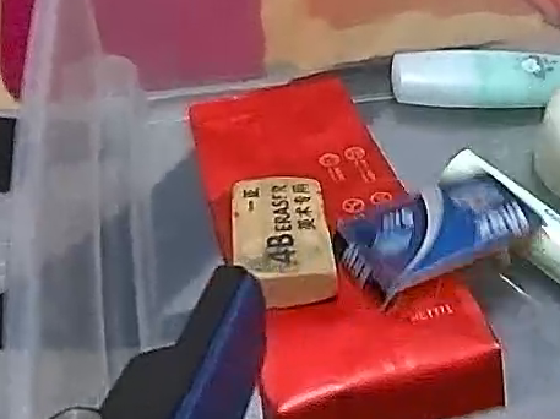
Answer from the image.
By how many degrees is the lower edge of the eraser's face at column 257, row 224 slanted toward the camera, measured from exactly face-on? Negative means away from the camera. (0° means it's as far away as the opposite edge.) 51
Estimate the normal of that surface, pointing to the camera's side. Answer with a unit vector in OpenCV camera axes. x=-0.06, y=-0.78, z=-0.62
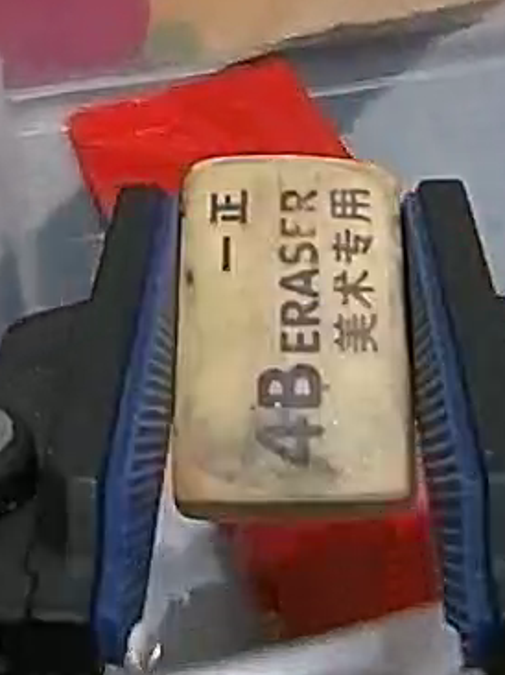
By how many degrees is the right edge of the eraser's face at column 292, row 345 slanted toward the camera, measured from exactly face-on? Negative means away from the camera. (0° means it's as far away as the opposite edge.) 0
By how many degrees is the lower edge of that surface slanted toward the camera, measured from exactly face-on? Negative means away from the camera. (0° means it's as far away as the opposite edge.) 17
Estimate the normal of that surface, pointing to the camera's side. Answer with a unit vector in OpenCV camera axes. x=-0.03, y=-0.30, z=-0.95
